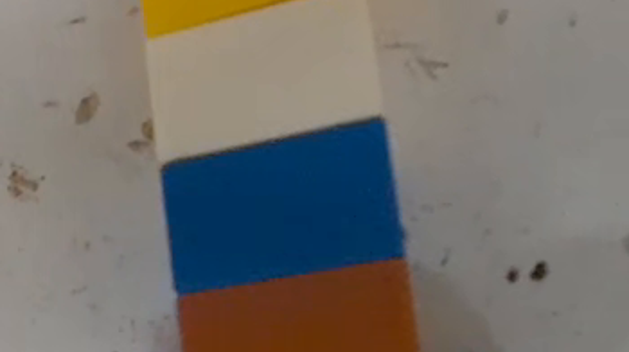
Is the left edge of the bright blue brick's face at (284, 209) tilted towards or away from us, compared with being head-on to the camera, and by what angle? Away from us by 7 degrees.
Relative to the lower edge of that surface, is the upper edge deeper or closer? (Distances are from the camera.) Deeper.
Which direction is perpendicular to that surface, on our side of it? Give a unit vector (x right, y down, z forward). [-0.09, -0.26, -0.96]
